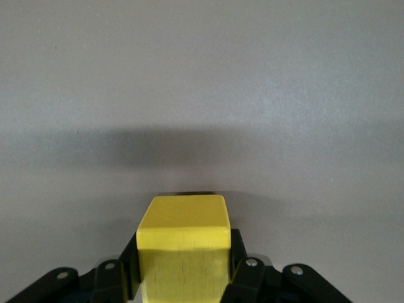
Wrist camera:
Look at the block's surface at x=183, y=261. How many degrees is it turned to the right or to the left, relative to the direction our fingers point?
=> 0°
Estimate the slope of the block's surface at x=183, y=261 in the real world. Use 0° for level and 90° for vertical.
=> 5°
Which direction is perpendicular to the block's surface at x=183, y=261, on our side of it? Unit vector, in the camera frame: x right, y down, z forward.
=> (-0.01, 0.06, -1.00)
